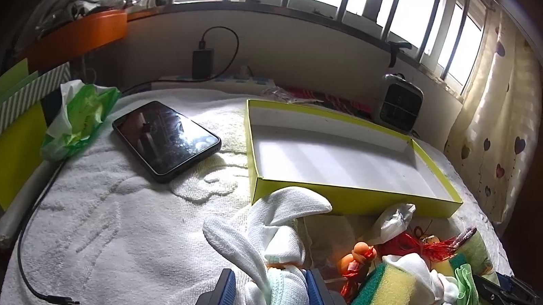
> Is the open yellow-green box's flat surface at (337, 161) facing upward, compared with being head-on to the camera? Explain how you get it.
Normal (right, down, forward): (0.19, -0.81, -0.55)
Result: yep
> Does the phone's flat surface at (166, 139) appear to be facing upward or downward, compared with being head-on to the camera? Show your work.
Normal (right, down, forward): (0.14, -0.77, -0.63)
Result: up
